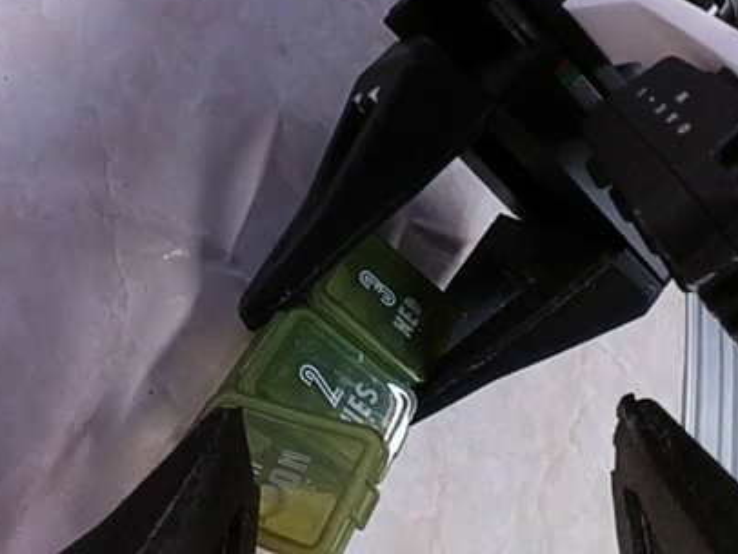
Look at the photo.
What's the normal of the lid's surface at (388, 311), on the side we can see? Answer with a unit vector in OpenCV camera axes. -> (0.54, -0.26, -0.80)
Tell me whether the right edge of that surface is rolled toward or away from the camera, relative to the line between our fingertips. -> Away from the camera
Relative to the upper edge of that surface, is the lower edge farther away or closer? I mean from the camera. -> Closer
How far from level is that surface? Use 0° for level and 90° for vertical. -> 5 degrees
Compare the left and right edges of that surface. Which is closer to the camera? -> The left edge
